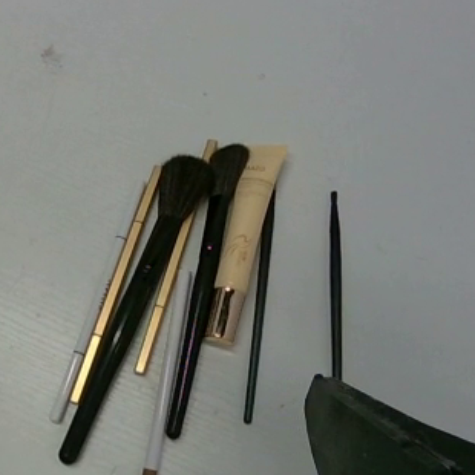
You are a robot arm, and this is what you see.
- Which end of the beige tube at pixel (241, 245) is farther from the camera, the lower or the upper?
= the upper end
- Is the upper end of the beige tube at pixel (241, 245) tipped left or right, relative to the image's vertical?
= right
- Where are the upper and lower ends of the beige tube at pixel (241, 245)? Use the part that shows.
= (266, 142) and (217, 343)
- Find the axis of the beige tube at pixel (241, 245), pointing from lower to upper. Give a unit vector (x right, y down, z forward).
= [0.21, -0.89, 0.41]
